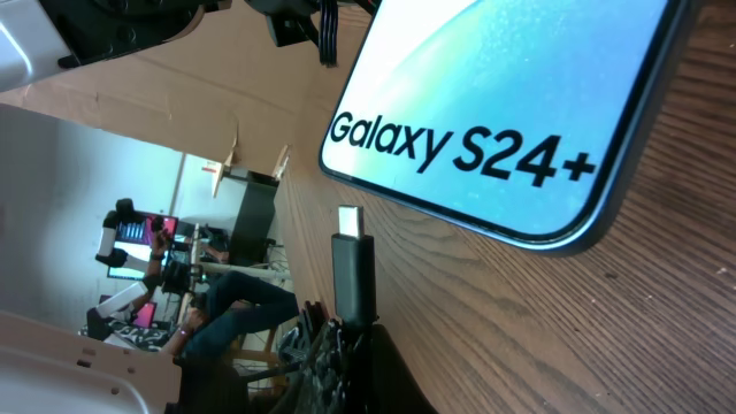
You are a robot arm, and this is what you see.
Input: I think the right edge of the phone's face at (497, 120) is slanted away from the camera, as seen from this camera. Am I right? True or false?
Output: false
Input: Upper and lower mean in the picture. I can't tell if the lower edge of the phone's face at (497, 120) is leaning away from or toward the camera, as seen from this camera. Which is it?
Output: toward the camera
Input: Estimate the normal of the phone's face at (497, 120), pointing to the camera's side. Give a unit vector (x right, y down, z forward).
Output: (-0.71, -0.20, -0.67)
